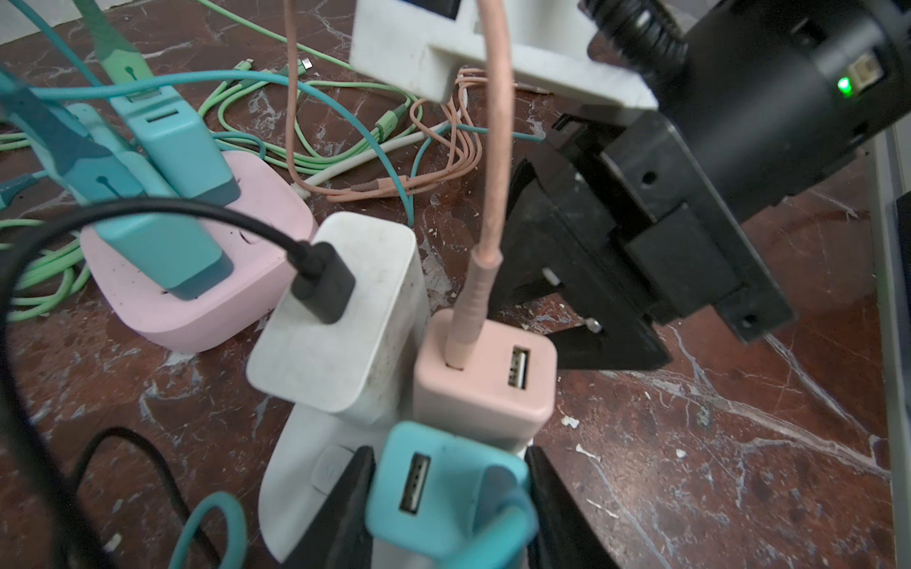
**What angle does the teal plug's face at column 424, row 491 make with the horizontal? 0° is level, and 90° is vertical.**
5 deg

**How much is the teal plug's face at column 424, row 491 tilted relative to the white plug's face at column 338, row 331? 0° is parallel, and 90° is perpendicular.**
2 deg

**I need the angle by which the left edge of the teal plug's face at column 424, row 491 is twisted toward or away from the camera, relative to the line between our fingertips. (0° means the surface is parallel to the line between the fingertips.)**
0 deg

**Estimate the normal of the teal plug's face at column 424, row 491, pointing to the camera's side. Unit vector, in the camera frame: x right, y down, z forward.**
(0.01, -0.45, -0.89)

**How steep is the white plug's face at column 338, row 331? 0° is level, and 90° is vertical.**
3 deg

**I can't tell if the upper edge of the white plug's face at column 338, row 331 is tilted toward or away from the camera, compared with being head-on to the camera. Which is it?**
away from the camera

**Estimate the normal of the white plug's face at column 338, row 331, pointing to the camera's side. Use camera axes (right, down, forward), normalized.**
(0.05, -0.47, -0.88)

